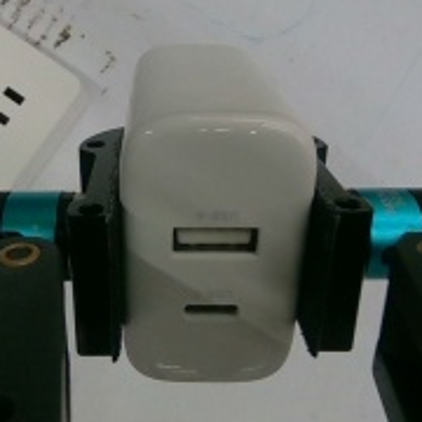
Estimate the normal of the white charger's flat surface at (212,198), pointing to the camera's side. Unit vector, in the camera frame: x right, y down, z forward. x=0.13, y=0.45, z=-0.88
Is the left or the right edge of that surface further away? the right edge
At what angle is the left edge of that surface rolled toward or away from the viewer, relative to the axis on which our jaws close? 0°
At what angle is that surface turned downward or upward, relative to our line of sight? 25° downward
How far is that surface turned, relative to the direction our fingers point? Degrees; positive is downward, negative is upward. 1
